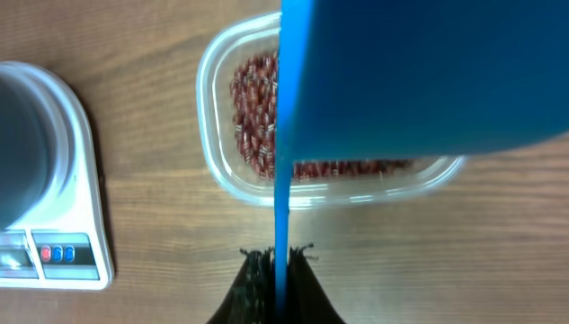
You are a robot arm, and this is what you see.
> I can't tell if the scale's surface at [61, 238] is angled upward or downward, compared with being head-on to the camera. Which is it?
Downward
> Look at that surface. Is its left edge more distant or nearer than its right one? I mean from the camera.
More distant
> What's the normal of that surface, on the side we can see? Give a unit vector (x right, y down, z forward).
[-0.17, 0.19, -0.97]
